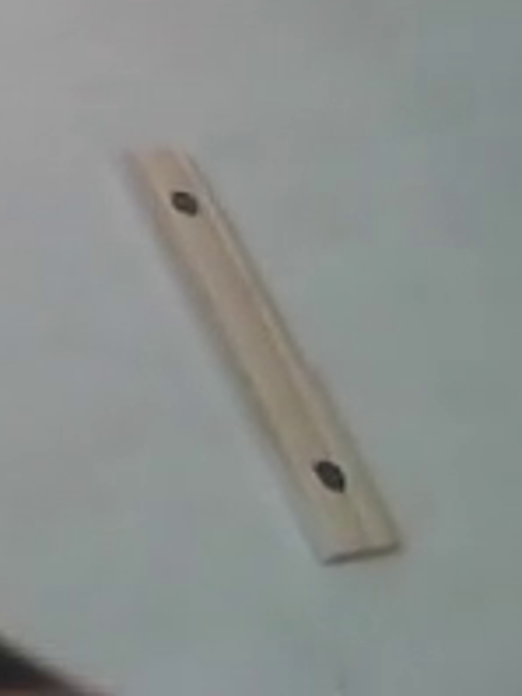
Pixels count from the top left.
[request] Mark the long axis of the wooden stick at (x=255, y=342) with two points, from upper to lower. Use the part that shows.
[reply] (x=151, y=147) and (x=368, y=555)
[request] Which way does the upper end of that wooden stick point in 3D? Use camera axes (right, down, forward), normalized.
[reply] x=-0.39, y=-0.86, z=0.34
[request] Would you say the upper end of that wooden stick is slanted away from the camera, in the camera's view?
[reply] Yes.
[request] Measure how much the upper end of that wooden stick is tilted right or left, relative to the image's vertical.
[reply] 28° left.
